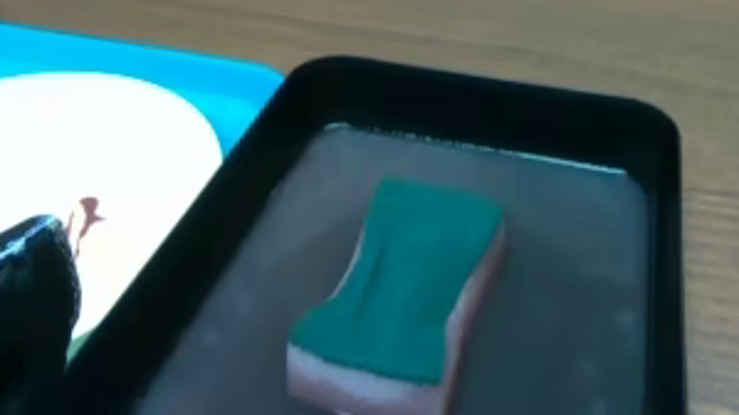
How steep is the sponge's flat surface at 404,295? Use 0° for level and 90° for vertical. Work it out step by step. Normal (right, down, forward): x=-0.04, y=-0.73, z=-0.68
Up: x=-0.02, y=-0.75, z=-0.66
Result: 2 degrees
